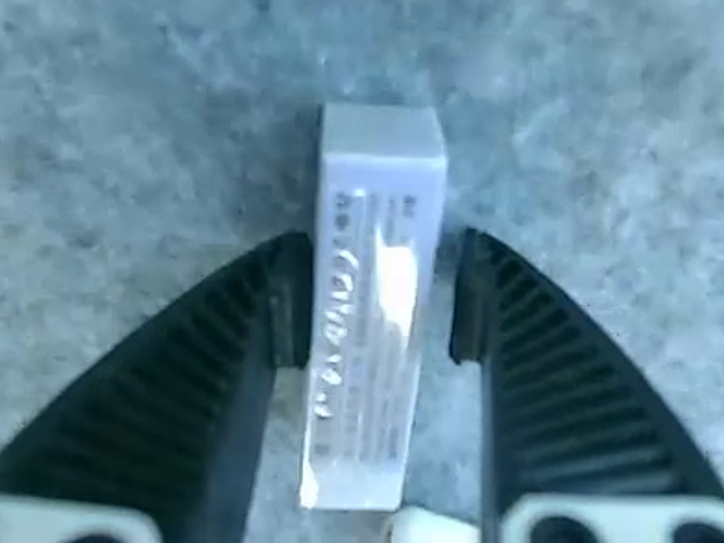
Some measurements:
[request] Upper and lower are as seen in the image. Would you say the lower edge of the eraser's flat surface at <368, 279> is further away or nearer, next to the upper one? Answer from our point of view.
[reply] further away
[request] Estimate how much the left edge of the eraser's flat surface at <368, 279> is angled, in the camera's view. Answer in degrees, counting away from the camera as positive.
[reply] -1
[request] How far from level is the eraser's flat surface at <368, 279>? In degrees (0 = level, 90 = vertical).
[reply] 5 deg
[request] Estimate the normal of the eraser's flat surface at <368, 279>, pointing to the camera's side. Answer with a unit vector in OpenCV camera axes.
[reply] [0.00, 0.63, -0.78]
